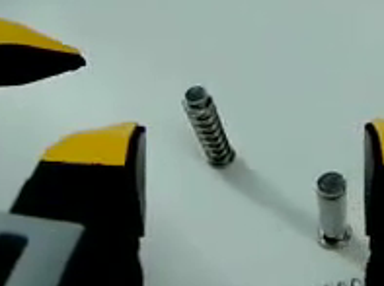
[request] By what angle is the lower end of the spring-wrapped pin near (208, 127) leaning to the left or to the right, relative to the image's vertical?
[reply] 22 deg right
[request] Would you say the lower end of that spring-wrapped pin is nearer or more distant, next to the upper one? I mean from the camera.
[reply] More distant
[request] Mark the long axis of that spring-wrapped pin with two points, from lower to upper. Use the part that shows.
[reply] (224, 167) and (192, 86)
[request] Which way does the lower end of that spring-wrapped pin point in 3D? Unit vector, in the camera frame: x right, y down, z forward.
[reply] x=0.26, y=0.59, z=0.77
